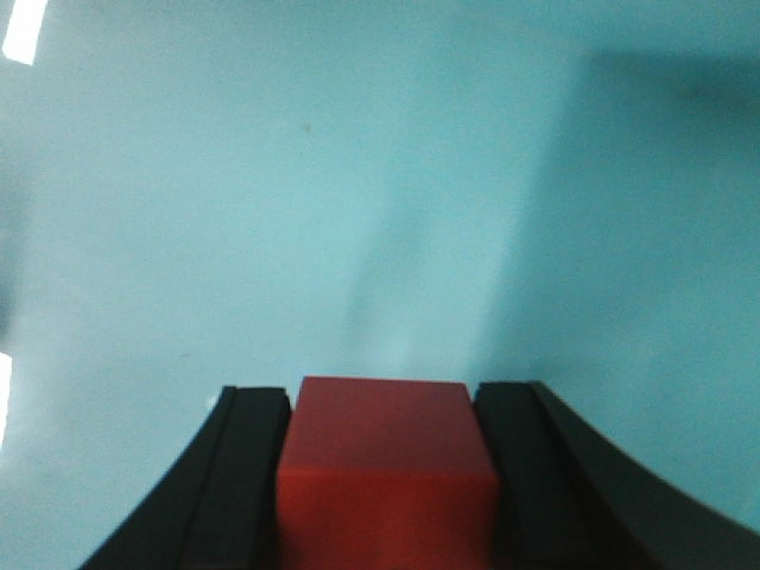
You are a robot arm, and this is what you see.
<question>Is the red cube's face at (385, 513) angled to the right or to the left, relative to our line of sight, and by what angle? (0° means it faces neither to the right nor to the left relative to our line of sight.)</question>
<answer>4 deg to the right</answer>
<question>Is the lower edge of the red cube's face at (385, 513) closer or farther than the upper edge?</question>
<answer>farther</answer>
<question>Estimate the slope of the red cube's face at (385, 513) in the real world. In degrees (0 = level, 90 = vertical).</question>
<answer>5 deg</answer>
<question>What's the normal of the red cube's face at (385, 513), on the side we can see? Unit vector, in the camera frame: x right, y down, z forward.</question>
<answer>(0.05, 0.30, -0.95)</answer>
